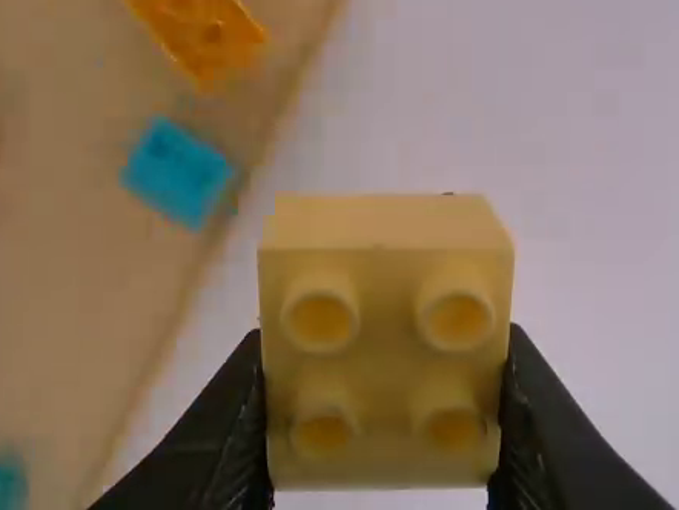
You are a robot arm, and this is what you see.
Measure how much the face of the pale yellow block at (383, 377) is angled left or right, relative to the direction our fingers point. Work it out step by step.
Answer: Normal (right, down, forward): (-0.07, 0.30, -0.95)
Fingers: (0.03, -0.59, 0.81)
Result: 2 degrees left
